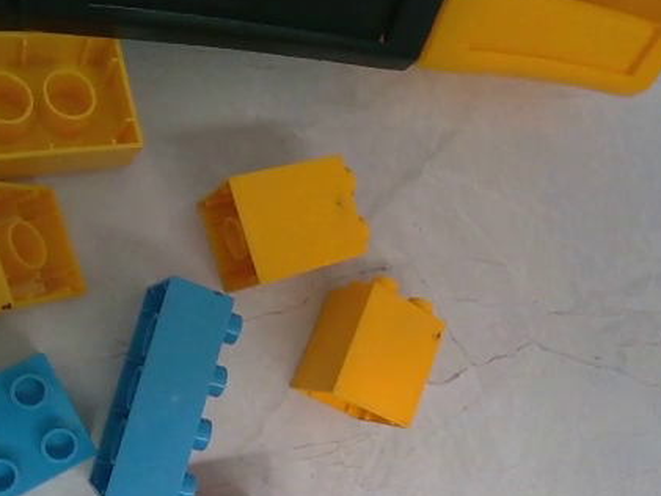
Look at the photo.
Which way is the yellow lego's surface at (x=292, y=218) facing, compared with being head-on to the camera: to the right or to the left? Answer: To the right.
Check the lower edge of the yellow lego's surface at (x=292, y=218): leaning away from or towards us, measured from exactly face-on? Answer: Towards us.
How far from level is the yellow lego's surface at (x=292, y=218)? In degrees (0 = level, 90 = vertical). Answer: 0 deg.
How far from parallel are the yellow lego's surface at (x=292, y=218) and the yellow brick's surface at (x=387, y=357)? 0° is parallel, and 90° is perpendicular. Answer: 0 deg.
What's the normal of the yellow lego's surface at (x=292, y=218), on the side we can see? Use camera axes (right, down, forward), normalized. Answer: [0.47, -0.15, -0.87]
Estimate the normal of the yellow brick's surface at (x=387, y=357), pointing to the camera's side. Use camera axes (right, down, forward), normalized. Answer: [0.46, -0.16, -0.87]
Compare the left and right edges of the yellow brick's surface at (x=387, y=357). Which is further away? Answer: The right edge.
